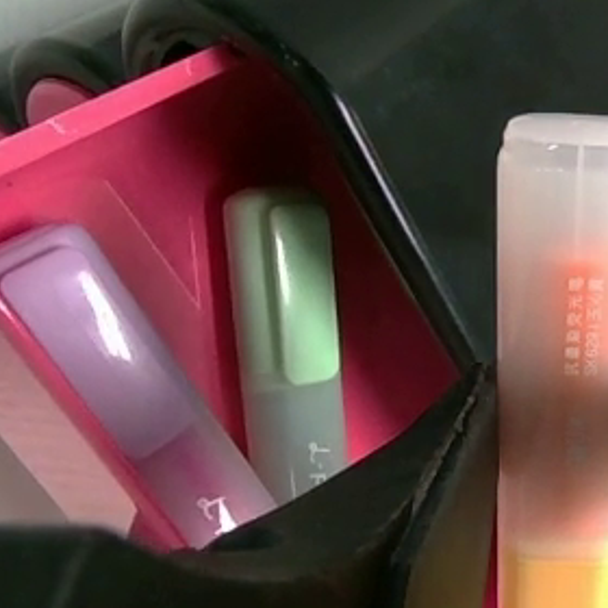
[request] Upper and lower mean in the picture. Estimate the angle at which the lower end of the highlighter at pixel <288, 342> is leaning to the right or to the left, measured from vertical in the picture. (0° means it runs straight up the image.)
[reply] 7 degrees right
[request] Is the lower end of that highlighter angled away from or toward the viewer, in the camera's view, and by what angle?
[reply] 6 degrees away
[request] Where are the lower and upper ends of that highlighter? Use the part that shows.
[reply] <306, 496> and <270, 188>
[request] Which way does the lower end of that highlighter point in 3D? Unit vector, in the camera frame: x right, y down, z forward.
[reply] [0.11, 0.99, 0.07]
